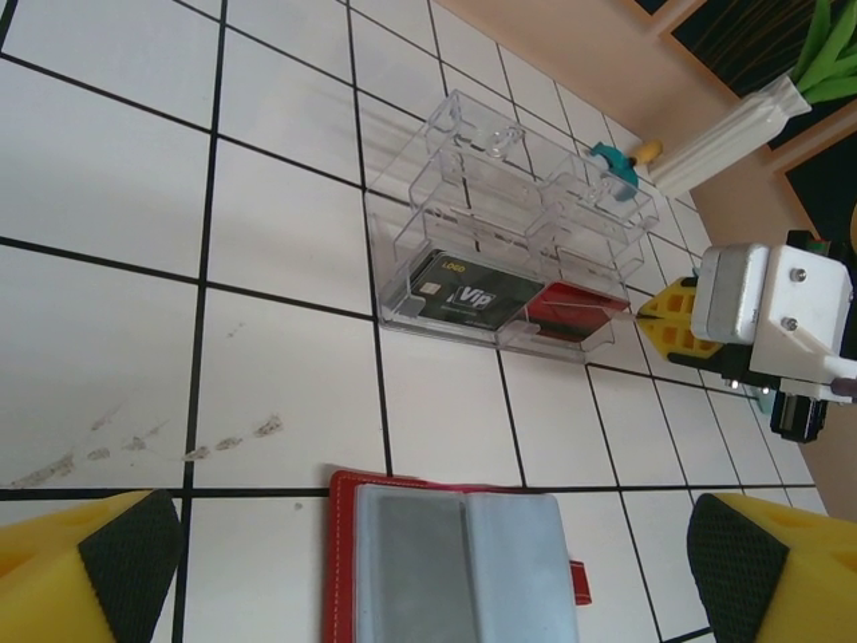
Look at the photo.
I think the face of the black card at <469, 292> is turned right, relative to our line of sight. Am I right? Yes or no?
Yes
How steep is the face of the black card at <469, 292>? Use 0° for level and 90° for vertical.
78°
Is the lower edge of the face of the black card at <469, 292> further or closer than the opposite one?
Further
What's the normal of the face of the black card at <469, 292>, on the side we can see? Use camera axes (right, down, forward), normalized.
[0.25, 0.79, -0.56]
